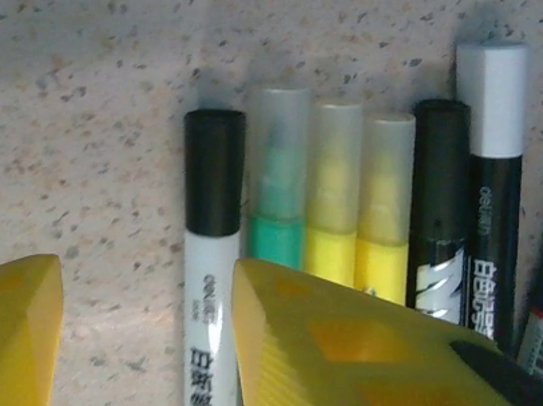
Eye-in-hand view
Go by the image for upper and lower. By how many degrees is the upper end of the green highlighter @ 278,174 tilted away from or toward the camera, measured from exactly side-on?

19° toward.

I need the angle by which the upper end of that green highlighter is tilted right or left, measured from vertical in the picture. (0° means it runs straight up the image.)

3° right.

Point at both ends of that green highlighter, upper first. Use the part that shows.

282,86 and 274,266

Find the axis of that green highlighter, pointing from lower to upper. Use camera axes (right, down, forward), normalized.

(0.06, -0.93, -0.36)

